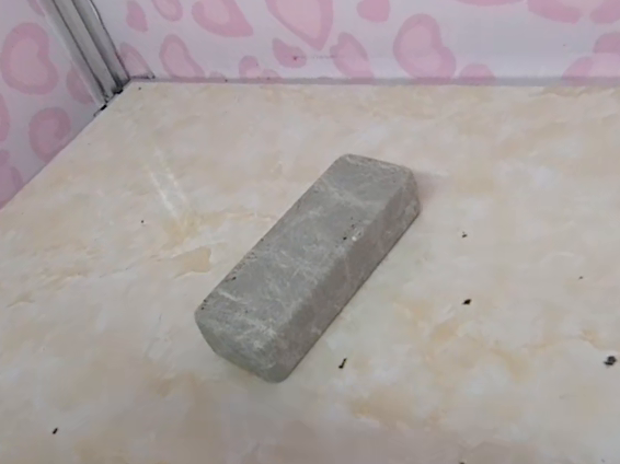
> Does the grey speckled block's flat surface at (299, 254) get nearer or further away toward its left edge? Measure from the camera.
Further away.
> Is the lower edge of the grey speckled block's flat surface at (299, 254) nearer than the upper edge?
Yes.
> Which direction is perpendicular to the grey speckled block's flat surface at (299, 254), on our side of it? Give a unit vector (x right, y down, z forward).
x=-0.31, y=-0.73, z=-0.61
